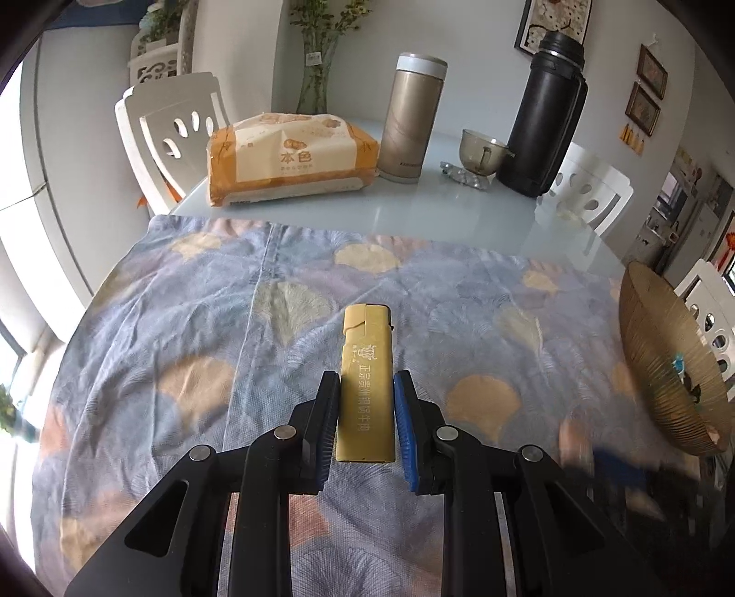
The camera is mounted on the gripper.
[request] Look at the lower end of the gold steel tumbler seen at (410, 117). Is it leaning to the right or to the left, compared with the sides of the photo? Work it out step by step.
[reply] Ends: lower (396, 182); upper (423, 55)
Result: Left.
